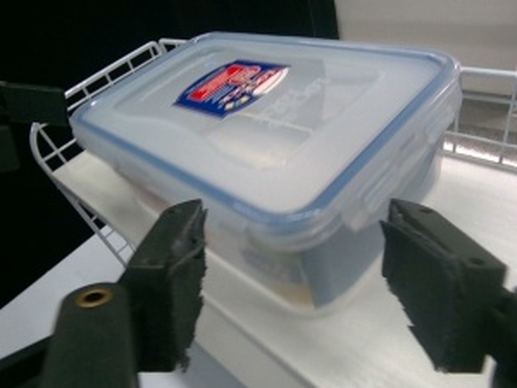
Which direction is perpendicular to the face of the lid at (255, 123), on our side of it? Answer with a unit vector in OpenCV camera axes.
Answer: [-0.26, -0.73, -0.63]
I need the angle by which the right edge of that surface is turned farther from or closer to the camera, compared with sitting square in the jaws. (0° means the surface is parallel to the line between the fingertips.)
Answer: Closer to the camera by 15 degrees.
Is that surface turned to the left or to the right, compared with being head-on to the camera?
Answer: To the left.
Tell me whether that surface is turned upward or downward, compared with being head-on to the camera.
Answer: Upward.
